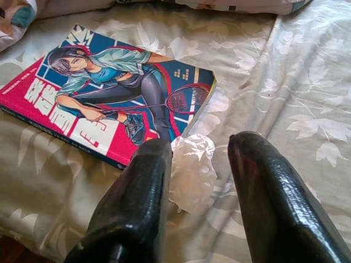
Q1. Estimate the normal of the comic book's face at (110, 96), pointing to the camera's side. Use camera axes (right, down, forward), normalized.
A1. x=-0.03, y=-0.58, z=-0.81

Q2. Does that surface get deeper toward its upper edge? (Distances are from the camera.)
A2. yes

